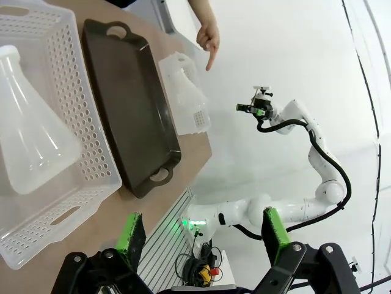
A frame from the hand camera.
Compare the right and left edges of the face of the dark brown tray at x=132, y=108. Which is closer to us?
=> Left
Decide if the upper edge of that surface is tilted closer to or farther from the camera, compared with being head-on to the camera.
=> Farther
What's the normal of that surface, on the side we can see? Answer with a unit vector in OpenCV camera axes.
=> (0.92, -0.22, -0.33)
